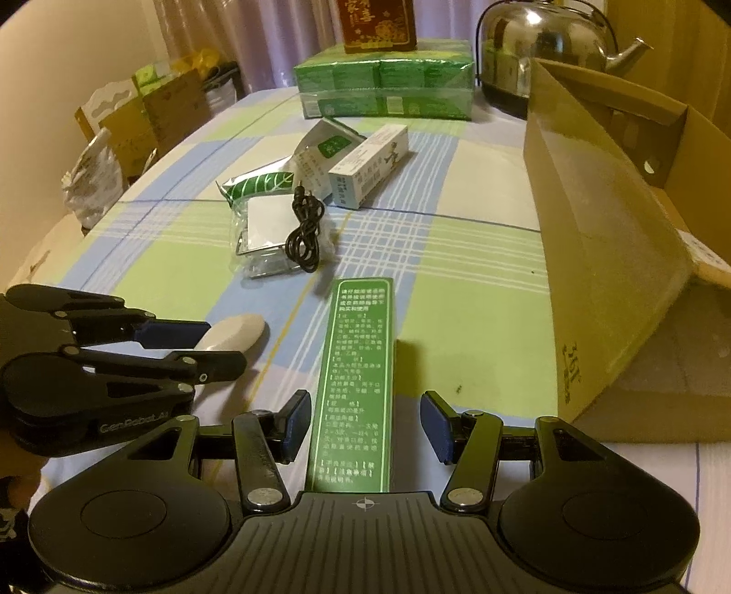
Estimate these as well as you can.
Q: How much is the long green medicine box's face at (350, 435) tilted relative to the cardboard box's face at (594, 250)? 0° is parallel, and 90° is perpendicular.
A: 89°
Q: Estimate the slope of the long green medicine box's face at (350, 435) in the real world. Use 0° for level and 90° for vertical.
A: 1°
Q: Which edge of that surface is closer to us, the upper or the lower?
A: lower
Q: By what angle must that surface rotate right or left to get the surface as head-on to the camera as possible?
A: turn it right by 10°
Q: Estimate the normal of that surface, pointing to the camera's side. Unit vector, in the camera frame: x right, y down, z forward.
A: x=-0.12, y=-0.65, z=-0.75
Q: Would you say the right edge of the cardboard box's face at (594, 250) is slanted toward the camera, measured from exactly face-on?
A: yes
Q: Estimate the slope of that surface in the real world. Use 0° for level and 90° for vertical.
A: 88°
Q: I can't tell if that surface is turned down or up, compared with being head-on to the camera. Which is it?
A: up
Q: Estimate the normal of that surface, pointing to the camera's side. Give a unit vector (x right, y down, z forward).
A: x=-0.96, y=-0.10, z=0.27
